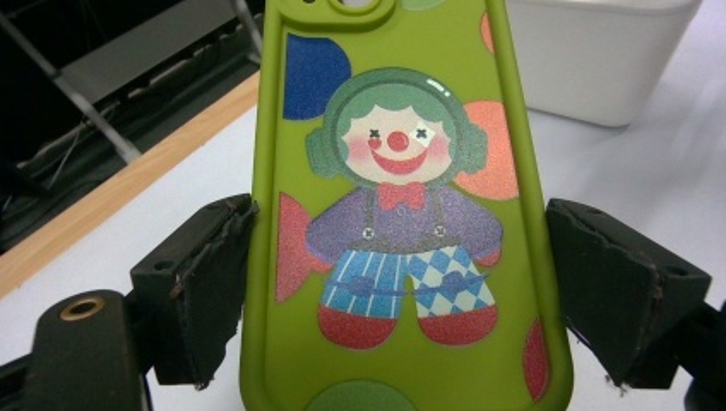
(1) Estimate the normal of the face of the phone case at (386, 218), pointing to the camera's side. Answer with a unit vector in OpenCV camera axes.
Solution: (0.02, -0.29, -0.96)
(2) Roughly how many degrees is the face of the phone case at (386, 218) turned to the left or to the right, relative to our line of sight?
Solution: 5 degrees right
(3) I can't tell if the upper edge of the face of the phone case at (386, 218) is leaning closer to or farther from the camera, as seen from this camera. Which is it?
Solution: farther
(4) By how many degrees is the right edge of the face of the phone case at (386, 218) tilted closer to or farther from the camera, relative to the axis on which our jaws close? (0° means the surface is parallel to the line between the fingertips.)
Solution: 1 degree farther
